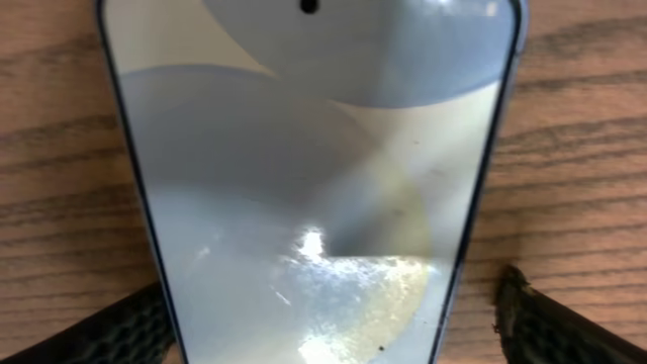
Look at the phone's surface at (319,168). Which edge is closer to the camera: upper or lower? upper
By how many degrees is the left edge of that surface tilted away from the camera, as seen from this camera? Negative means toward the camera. 0
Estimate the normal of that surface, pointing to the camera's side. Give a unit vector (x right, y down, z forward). x=0.00, y=0.46, z=-0.89
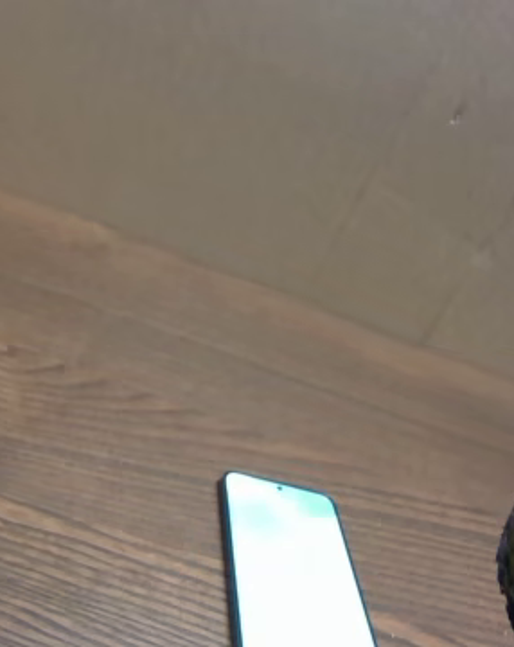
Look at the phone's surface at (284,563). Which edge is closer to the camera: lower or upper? lower
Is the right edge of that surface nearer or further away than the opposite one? further away
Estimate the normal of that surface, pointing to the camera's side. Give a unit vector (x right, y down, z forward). x=0.39, y=-0.79, z=-0.47
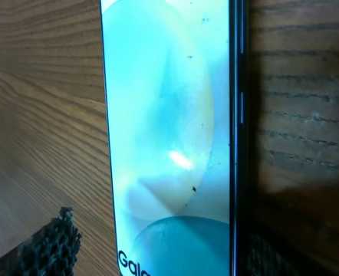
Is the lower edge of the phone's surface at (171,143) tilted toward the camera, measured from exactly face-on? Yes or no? no
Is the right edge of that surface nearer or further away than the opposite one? nearer
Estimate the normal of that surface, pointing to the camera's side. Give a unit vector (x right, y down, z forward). x=-0.60, y=0.16, z=-0.79
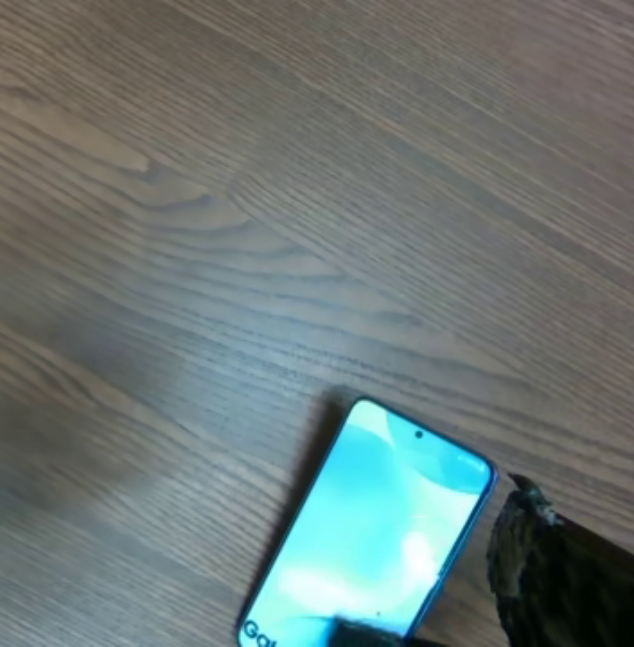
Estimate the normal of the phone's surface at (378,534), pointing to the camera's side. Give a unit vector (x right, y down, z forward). x=0.27, y=-0.01, z=-0.96
